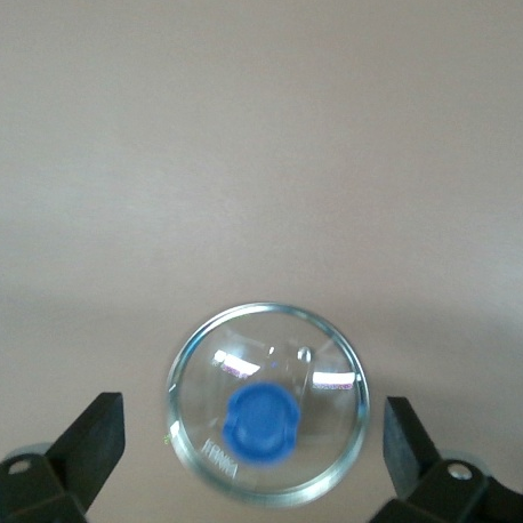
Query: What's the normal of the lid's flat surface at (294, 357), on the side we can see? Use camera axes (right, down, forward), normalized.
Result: (-0.09, 0.00, -1.00)
